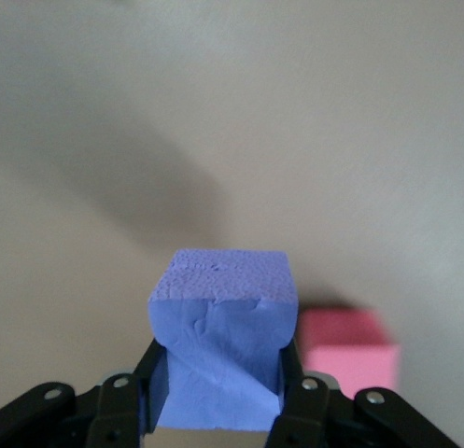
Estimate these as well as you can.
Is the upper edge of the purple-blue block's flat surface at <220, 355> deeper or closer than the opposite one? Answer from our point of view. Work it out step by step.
Normal (right, down, forward): x=-0.06, y=0.21, z=-0.98
Result: closer
